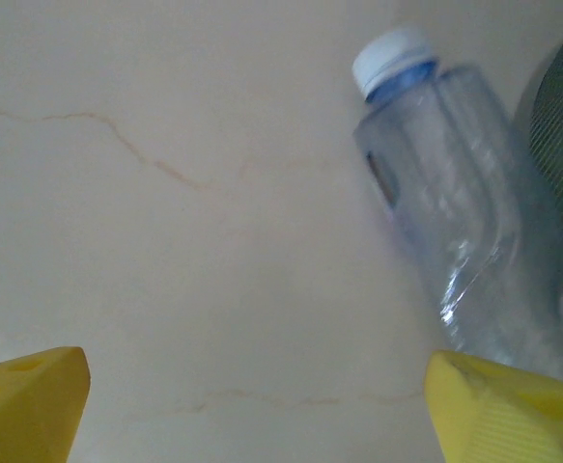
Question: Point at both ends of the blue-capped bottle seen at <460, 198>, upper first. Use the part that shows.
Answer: <389, 32> and <537, 381>

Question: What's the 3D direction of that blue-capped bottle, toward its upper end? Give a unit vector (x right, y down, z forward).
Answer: [-0.33, -0.94, 0.10]

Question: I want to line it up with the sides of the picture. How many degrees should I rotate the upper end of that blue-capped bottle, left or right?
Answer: Turn it 23 degrees right

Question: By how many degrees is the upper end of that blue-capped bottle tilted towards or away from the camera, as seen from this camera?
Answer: 2 degrees away

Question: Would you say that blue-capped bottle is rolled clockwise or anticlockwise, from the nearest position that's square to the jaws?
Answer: Anticlockwise

